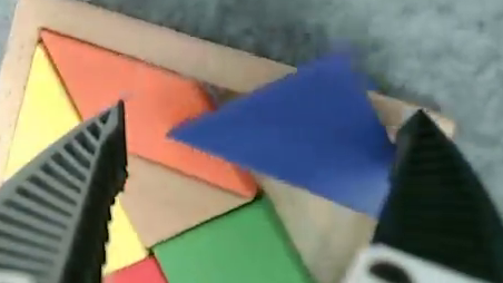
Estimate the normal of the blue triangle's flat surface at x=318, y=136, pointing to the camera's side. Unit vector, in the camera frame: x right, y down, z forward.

x=0.18, y=0.19, z=-0.96

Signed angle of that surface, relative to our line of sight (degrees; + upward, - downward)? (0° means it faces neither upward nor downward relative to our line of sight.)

-11

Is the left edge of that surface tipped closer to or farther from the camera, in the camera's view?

Closer to the camera

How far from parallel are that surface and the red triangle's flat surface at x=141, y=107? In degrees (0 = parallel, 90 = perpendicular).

17 degrees

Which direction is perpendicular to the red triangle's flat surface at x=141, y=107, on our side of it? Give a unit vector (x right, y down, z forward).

x=-0.10, y=0.28, z=-0.95

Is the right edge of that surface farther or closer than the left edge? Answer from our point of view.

Closer

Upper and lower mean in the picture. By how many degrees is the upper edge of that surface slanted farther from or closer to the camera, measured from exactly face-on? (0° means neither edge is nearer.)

13 degrees closer to the camera

